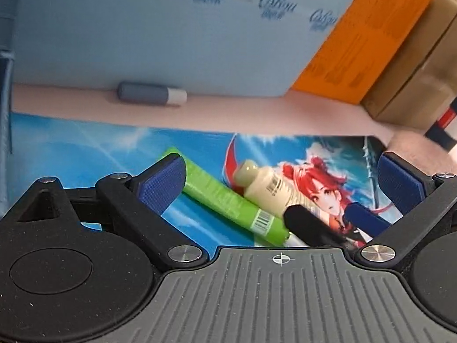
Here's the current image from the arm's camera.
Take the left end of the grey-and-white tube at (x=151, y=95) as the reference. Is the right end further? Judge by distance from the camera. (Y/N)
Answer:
Y
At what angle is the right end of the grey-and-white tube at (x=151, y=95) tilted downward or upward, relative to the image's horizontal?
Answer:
downward by 6°
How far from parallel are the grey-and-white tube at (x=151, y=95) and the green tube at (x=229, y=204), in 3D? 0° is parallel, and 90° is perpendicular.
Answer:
56°
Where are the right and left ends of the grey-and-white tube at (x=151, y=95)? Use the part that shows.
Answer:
(x=187, y=98) and (x=116, y=91)
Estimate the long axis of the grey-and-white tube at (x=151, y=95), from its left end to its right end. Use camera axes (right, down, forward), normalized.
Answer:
(0.83, -0.07, 0.56)
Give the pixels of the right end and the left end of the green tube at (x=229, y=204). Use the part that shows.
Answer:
(x=286, y=241) and (x=173, y=163)
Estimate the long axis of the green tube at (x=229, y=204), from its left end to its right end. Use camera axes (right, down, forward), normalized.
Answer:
(0.81, 0.56, -0.14)
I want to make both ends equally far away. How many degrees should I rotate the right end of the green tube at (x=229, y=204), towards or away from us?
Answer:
turn it away from us by 5°
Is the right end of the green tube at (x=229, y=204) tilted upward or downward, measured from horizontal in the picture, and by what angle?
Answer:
downward by 34°
